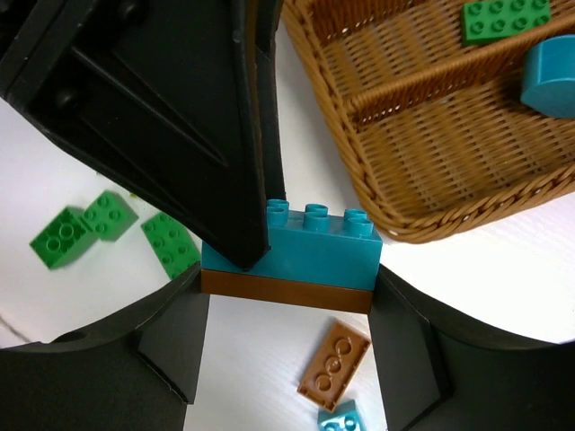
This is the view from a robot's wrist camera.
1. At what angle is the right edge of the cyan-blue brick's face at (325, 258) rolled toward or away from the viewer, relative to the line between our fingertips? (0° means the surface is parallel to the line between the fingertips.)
Toward by 3 degrees.
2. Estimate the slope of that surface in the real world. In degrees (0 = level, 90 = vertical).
21 degrees.
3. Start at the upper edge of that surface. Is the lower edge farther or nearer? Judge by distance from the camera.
Farther.
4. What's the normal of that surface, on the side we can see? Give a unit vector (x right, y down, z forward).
(-0.06, 0.28, -0.96)
